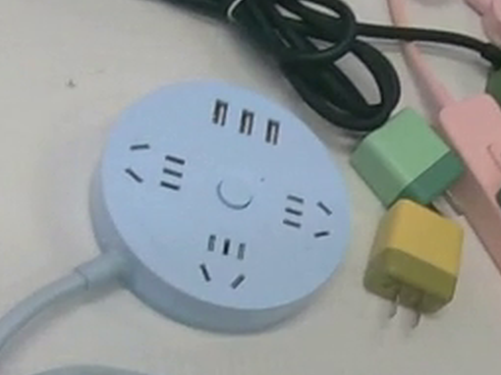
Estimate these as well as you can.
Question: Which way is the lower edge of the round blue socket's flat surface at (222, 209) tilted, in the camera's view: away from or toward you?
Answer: Toward

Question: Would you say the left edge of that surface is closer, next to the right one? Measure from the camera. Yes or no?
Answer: Yes

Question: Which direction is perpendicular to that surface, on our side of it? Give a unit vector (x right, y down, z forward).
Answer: x=0.30, y=-0.45, z=-0.84

